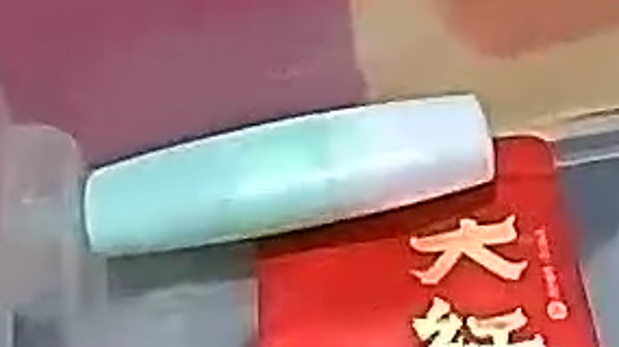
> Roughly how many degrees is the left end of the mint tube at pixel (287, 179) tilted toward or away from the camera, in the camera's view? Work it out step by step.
Ends: left (82, 225); right (494, 135)
Axis, right to left (right, down, forward): [-0.98, 0.21, -0.01]
Result: 0°
